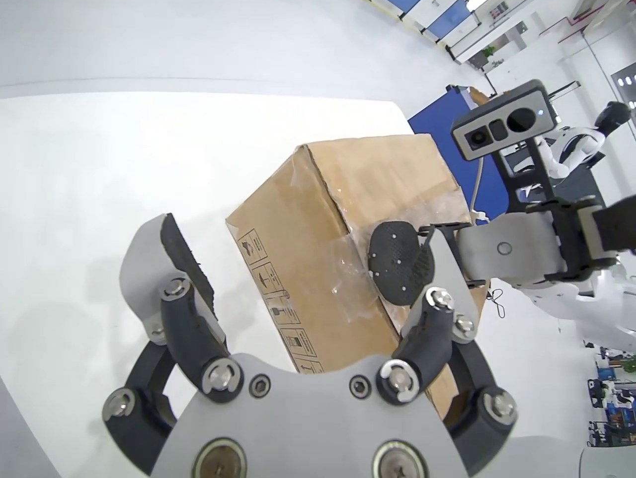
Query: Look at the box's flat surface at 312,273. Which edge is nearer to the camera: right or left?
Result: Right
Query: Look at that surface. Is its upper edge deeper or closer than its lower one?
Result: Closer
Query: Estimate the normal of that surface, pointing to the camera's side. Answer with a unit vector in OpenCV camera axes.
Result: (-0.63, 0.35, -0.69)
